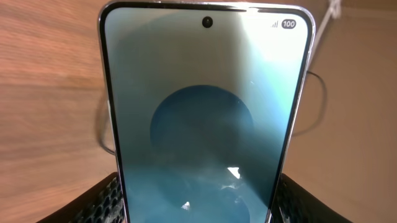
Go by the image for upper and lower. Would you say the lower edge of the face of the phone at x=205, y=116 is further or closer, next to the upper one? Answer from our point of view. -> further
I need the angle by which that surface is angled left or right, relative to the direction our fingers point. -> 0°
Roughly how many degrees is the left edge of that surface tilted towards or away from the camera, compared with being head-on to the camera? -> 2° towards the camera
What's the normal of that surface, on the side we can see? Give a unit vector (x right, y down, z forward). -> [0.00, 0.34, -0.94]
